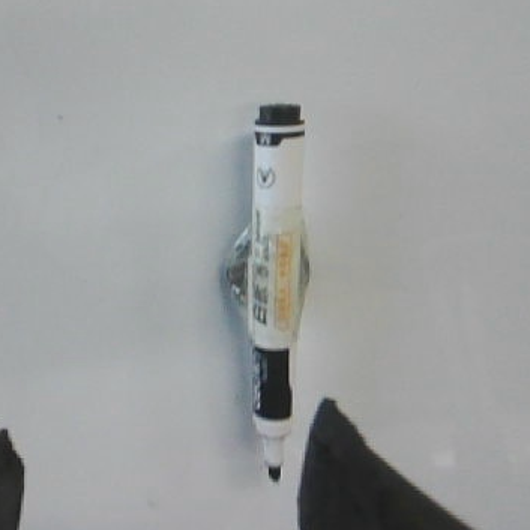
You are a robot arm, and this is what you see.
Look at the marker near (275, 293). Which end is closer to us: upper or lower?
The upper end

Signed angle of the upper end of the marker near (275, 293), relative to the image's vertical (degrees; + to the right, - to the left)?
2

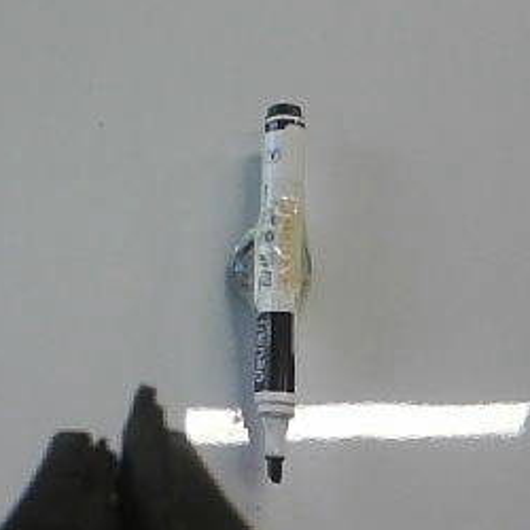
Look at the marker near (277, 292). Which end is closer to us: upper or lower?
The lower end

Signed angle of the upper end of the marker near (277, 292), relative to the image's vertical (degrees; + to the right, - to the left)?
2

